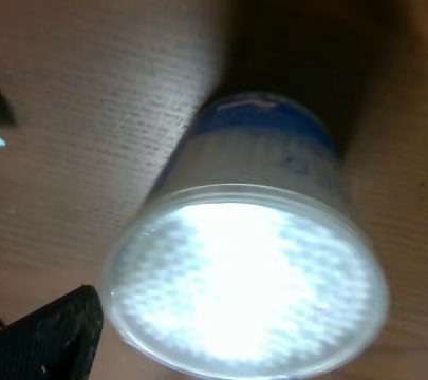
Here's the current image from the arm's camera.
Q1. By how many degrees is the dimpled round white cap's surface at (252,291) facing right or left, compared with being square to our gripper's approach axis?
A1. 1 degree left

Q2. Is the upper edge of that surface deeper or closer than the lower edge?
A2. closer

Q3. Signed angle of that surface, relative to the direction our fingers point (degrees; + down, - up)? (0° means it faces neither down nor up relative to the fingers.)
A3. 1

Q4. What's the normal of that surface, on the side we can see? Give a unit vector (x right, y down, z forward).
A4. (-0.17, 0.43, -0.89)

